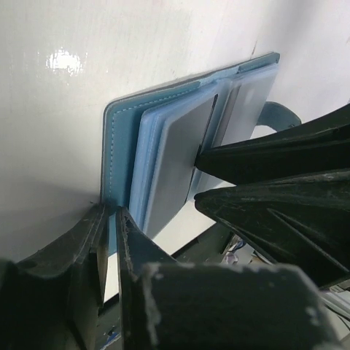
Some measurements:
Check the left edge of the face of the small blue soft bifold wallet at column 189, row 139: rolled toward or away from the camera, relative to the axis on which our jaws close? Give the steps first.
Normal (right, down, forward): (0.78, 0.48, -0.40)
Line between the fingertips: (0.98, 0.01, 0.18)
Result: Toward
